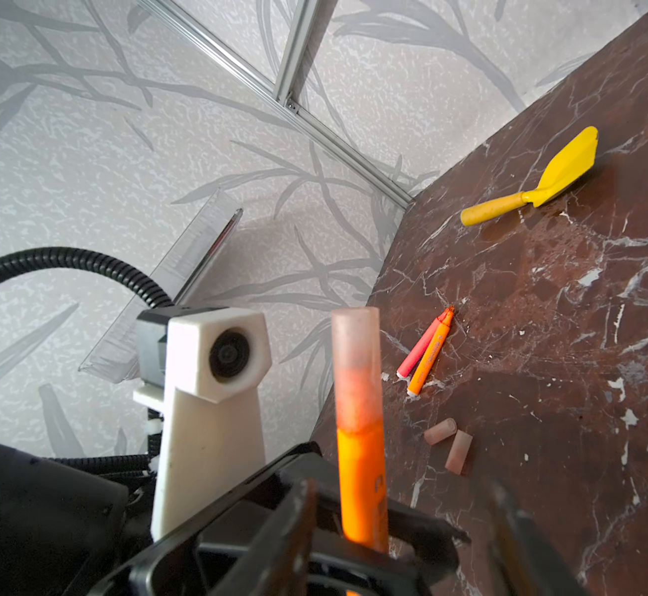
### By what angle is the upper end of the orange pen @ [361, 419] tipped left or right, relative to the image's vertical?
2° left.

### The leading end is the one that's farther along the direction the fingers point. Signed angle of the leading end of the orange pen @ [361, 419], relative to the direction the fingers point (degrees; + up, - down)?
70

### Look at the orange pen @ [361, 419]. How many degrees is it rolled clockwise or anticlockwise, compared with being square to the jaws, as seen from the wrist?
1° anticlockwise.

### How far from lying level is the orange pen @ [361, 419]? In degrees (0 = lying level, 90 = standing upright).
33°.

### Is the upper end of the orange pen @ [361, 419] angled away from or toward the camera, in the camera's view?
Toward the camera.

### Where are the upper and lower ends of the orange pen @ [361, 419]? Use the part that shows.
[357, 307] and [366, 556]

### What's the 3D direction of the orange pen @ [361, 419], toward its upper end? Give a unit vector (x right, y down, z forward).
[-0.05, -0.99, -0.10]

